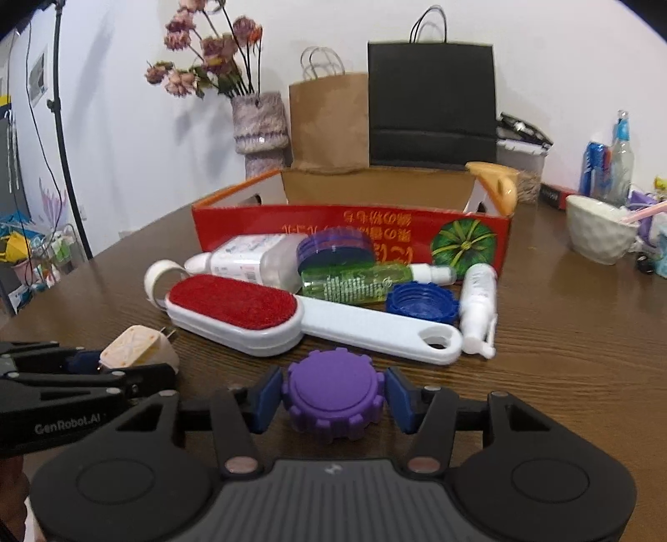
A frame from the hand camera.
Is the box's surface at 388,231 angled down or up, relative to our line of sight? down
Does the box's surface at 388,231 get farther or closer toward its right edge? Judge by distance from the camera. closer
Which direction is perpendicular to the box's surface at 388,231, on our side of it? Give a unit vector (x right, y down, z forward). [-0.30, 0.46, -0.84]
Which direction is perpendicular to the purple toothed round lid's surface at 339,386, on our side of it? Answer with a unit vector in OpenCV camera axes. [-0.05, -0.82, -0.56]
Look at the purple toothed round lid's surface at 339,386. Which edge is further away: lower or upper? the upper edge
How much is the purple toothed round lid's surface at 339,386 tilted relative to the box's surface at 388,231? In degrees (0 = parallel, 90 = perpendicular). 84°
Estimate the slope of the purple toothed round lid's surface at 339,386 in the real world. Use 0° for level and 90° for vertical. 7°
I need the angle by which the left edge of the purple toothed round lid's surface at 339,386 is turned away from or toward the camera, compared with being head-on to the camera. away from the camera by 3°
